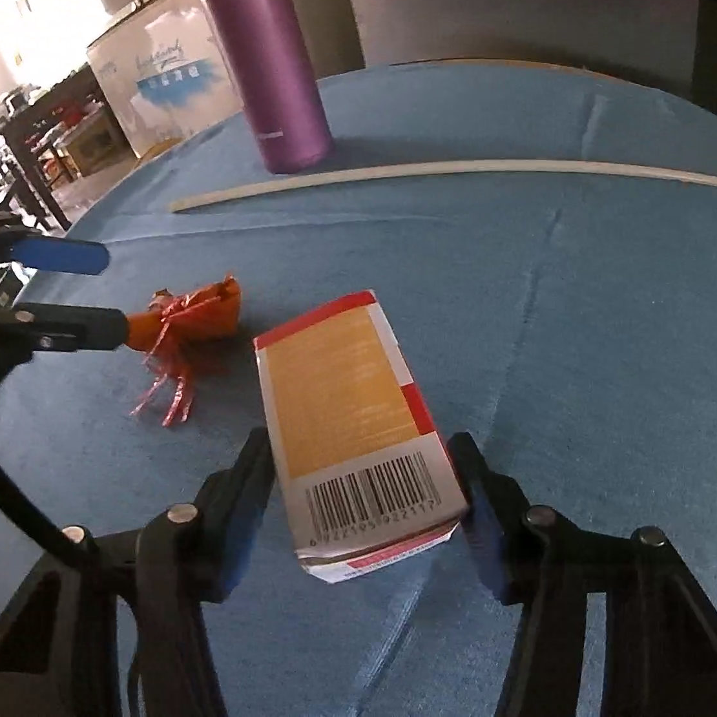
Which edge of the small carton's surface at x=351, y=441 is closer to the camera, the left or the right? Right
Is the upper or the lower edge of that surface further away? Upper
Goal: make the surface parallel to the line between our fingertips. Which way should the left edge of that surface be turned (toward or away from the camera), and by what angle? Turn it 12 deg toward the camera
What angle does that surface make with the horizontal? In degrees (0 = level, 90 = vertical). 1 deg
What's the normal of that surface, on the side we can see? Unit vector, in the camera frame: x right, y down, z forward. x=-0.20, y=-0.52, z=-0.83
